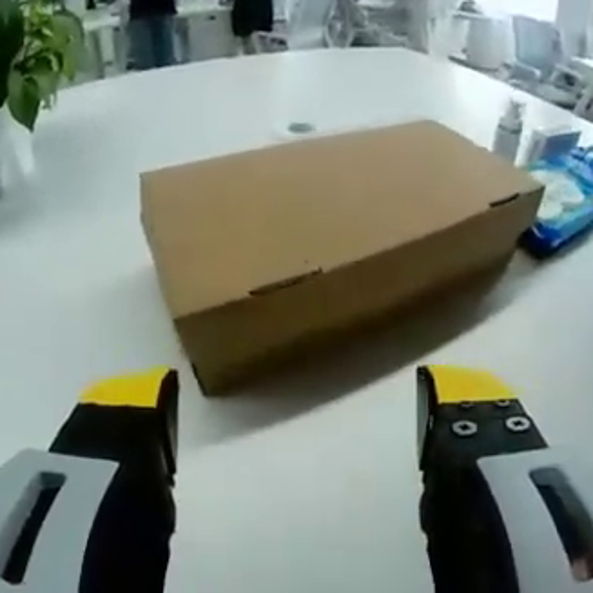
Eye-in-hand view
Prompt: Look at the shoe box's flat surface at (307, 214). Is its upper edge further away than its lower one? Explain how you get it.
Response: Normal (right, down, forward): x=-0.01, y=-0.66, z=-0.75
Result: Yes

